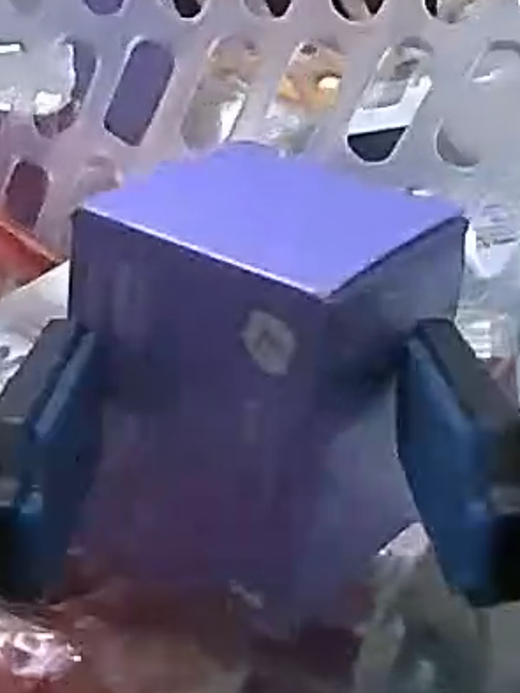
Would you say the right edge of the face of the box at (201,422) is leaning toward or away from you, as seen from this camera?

toward

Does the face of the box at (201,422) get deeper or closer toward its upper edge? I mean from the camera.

closer

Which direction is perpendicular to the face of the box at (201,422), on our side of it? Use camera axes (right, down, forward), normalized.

[-0.50, 0.28, -0.82]

